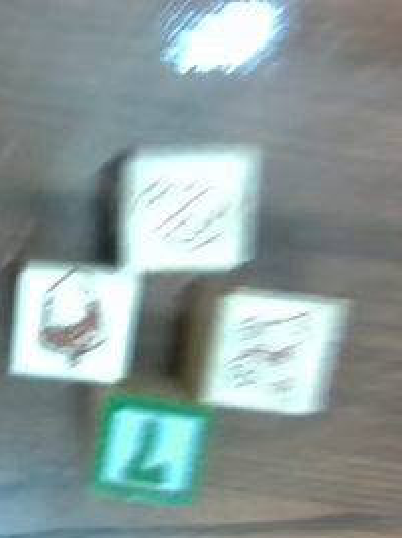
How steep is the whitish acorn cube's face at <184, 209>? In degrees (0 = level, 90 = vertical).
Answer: 1°
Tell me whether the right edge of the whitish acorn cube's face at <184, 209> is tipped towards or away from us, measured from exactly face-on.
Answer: away
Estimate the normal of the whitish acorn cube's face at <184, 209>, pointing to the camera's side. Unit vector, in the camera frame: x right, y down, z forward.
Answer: (0.28, 0.09, -0.96)
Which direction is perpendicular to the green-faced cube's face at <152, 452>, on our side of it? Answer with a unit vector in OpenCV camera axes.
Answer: (0.24, 0.14, -0.96)
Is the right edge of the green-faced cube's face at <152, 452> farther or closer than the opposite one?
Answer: farther
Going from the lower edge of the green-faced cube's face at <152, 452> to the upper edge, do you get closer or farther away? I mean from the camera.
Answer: closer
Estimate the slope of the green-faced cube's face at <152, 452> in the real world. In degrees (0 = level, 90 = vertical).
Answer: 2°
